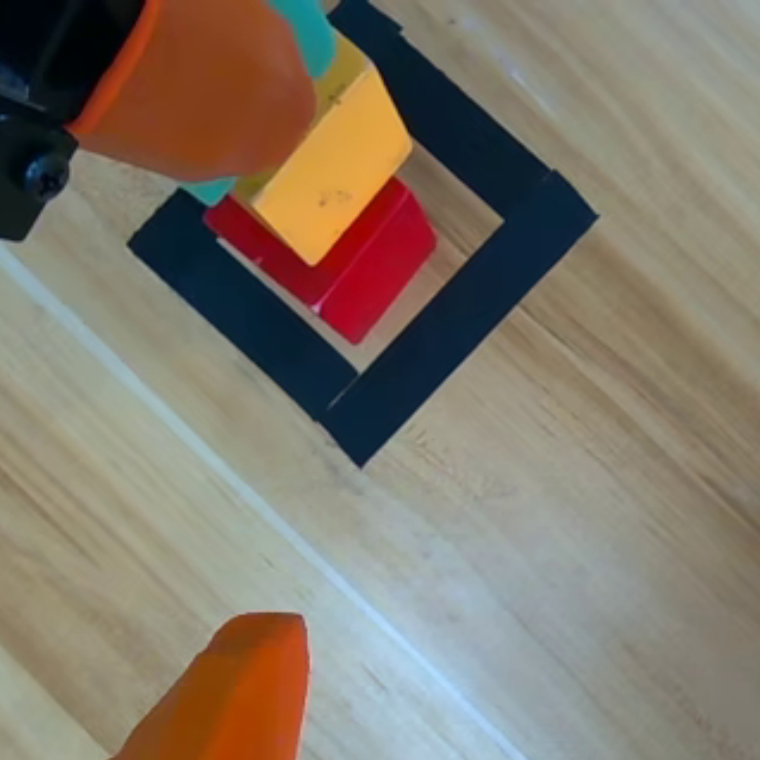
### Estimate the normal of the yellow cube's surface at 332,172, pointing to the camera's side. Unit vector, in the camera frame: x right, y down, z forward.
[0.69, 0.60, -0.40]

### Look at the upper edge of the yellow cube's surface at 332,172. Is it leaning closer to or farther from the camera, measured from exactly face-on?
Closer to the camera

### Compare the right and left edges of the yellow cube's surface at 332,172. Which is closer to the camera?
The left edge

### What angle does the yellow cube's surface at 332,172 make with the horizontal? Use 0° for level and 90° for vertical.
85 deg

